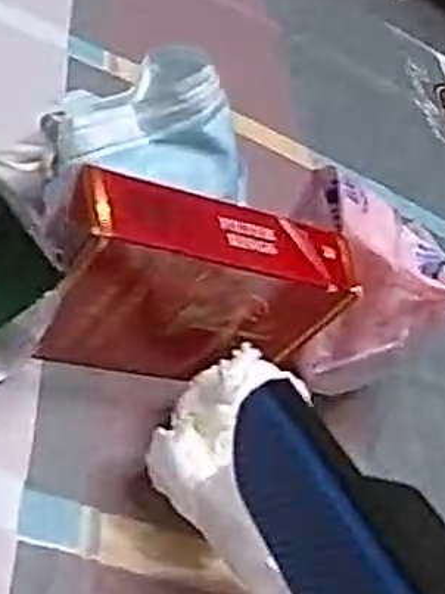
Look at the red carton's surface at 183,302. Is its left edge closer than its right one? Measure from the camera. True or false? True.
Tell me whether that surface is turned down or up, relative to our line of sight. Down.
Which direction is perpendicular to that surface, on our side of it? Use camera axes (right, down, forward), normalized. [0.23, 0.81, -0.54]
